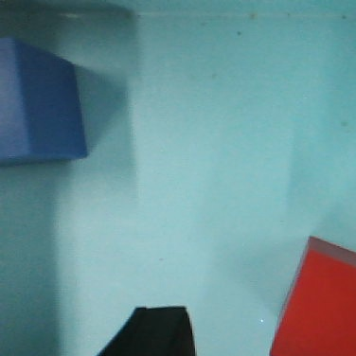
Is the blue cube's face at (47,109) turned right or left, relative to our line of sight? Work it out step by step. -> Normal (right, down, forward): x=0.93, y=-0.13, z=-0.34
Result: Right
